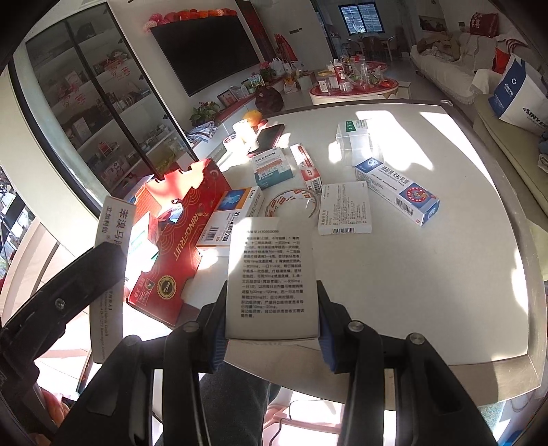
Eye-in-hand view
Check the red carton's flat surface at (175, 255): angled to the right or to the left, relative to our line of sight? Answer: right
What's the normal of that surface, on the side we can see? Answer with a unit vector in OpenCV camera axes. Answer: (0.92, -0.06, -0.40)
